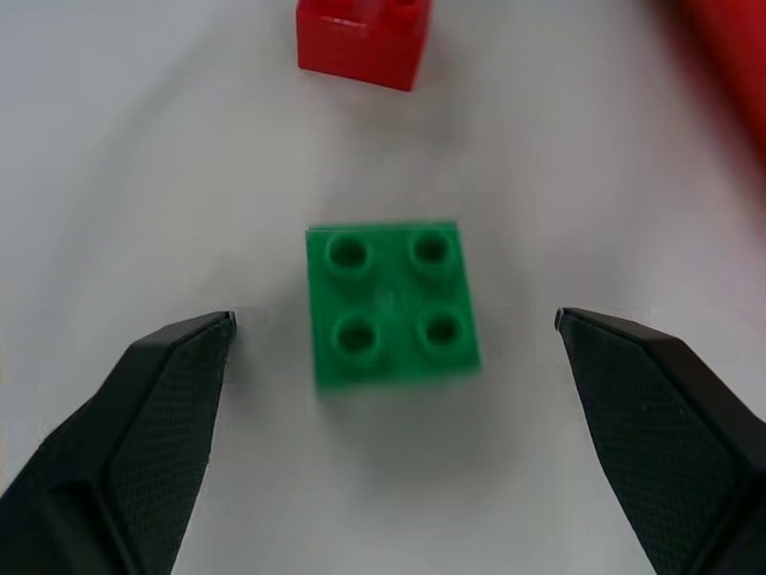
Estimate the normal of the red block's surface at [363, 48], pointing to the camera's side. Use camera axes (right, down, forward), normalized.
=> (-0.12, 0.94, -0.32)
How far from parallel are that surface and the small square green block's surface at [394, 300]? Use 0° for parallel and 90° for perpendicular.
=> 88°
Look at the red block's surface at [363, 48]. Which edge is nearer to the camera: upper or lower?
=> upper
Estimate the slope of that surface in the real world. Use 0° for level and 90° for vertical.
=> 88°
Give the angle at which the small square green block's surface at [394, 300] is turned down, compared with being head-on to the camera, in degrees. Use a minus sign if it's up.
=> -15
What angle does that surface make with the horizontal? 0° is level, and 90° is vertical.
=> 5°
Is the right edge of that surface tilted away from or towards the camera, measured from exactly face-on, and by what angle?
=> 3° away
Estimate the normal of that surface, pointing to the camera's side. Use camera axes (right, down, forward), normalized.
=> (0.03, -0.28, -0.96)
